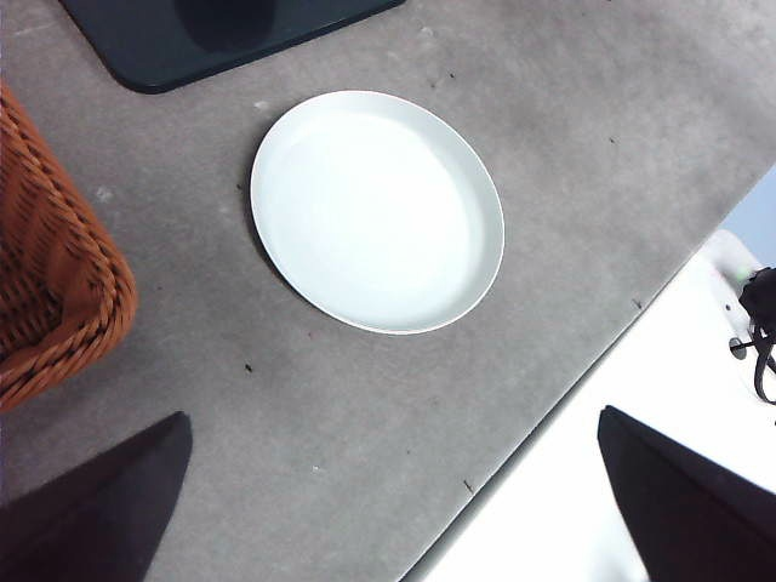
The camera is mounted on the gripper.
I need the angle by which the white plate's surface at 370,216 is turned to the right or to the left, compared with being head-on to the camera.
21 degrees right

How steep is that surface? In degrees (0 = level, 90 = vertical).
1 degree

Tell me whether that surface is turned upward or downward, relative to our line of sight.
up

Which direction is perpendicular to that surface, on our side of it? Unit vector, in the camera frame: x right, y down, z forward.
[0.35, -0.30, -0.89]

